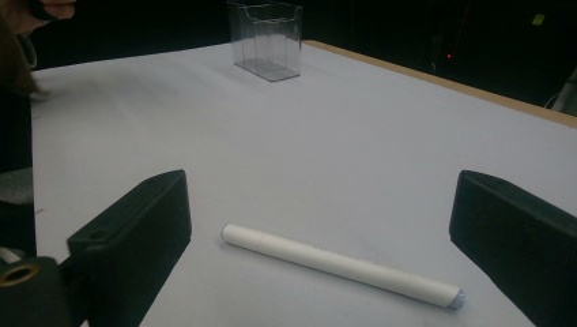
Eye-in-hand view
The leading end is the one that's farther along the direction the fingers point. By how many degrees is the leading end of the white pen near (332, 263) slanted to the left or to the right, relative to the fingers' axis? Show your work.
Ends: left (222, 231); right (463, 300)
Axis, right to left (right, down, forward): (-0.94, -0.19, 0.27)
Fingers: (-0.01, -0.31, 0.95)
Result: 71° left.
